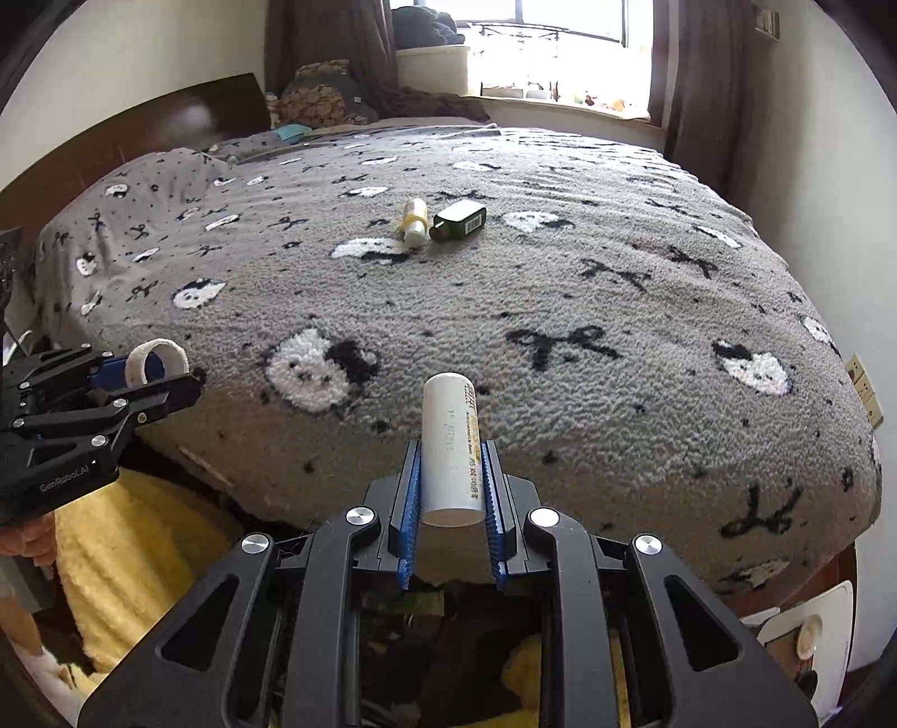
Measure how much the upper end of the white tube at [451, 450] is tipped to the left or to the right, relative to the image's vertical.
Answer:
2° to the left
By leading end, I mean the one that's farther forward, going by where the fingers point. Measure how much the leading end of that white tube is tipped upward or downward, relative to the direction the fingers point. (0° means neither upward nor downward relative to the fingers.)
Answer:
30° upward
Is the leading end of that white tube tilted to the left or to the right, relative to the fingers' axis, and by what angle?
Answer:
2° to the left
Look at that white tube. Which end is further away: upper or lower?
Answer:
The upper end
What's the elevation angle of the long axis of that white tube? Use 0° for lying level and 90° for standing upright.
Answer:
2°
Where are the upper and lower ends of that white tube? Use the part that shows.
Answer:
[448, 373] and [454, 527]
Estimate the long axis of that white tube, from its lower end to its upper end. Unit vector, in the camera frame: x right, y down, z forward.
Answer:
[-0.03, -0.70, 0.71]
